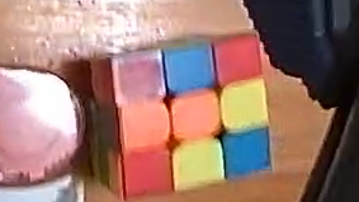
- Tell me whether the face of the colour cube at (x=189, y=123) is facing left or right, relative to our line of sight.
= right
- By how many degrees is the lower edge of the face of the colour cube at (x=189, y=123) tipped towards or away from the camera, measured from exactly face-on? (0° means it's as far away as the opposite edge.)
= away by 7 degrees
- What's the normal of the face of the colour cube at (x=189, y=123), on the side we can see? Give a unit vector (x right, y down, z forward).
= (0.31, 0.08, -0.95)
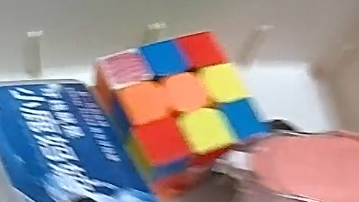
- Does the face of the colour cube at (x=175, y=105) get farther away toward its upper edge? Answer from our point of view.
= yes
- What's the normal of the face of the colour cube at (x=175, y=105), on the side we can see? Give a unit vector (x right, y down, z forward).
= (0.25, -0.51, -0.82)
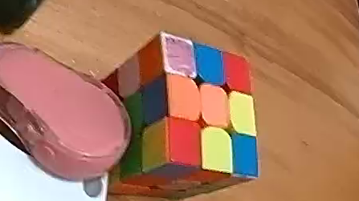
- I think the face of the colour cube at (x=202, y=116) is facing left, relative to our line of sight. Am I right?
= no
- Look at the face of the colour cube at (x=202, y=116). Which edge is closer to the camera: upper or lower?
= lower
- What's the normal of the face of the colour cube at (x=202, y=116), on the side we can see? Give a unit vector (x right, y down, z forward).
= (0.62, -0.32, -0.72)
